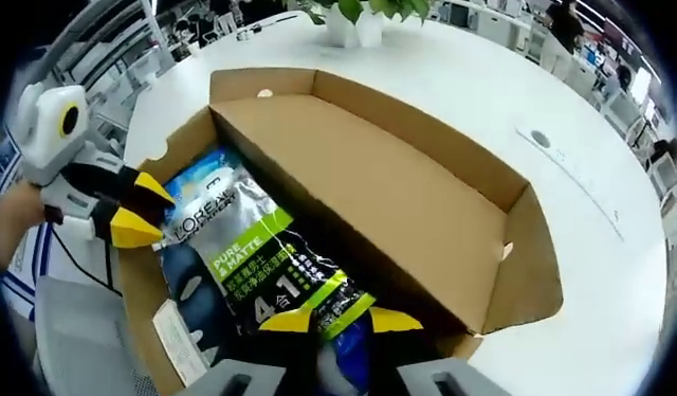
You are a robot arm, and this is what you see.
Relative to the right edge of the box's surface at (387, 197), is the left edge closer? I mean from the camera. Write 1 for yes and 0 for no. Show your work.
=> Normal (right, down, forward): [0.25, -0.78, -0.58]
Result: 1
